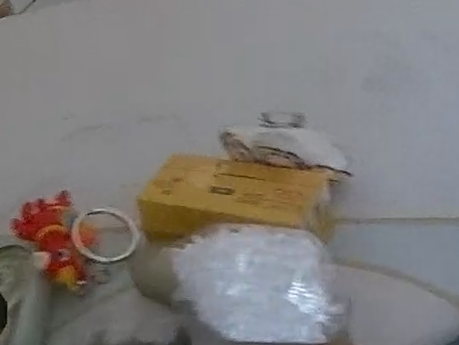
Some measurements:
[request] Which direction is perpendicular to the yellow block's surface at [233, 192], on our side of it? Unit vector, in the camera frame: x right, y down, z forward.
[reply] x=-0.21, y=-0.78, z=-0.60
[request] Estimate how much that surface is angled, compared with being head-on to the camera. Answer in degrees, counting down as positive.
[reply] -51
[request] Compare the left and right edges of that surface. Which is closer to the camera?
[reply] right
